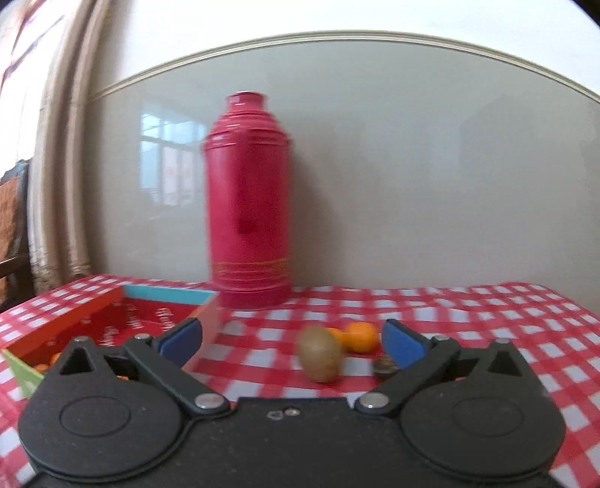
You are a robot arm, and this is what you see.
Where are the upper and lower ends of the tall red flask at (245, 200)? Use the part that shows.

(245, 91) and (250, 310)

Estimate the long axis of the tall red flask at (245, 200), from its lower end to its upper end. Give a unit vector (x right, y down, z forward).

(0.00, -0.98, -0.19)

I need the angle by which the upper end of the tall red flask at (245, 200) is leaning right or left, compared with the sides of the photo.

1° left

